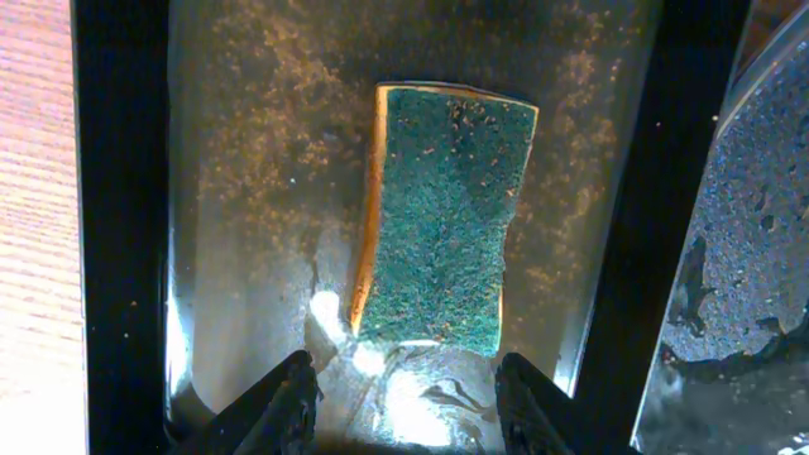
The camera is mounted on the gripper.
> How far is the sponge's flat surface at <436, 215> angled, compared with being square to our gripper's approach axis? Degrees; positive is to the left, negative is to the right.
-2
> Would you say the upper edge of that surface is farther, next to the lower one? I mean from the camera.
nope
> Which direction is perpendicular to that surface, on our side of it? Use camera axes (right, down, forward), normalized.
(0.03, 0.21, -0.98)
